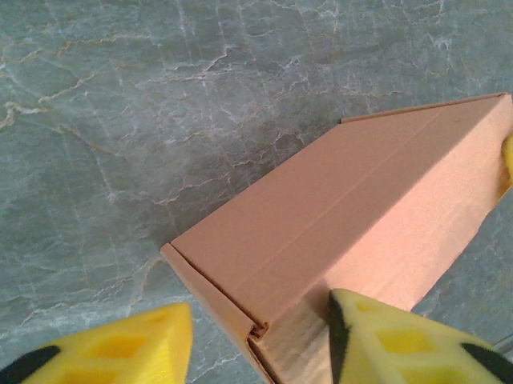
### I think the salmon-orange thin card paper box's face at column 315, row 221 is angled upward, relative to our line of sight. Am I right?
Yes.

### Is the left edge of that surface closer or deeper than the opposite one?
Deeper.

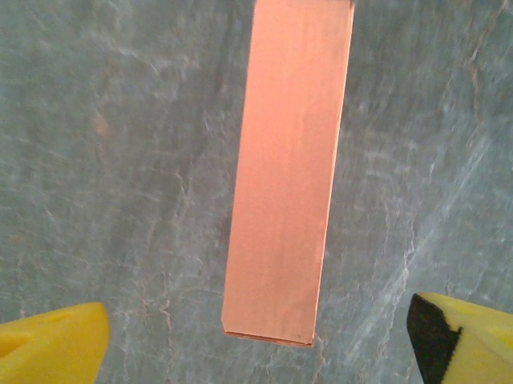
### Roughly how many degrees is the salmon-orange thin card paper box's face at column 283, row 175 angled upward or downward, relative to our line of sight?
Up by 3°.

